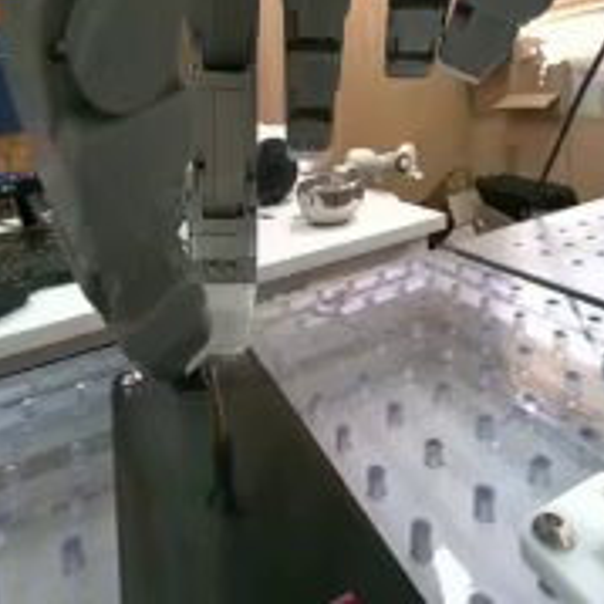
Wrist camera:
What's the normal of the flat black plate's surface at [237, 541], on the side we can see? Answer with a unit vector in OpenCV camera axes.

x=-0.10, y=-0.94, z=-0.32

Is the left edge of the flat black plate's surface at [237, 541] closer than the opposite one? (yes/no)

No

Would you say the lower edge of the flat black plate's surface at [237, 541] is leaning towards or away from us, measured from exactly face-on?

Towards us

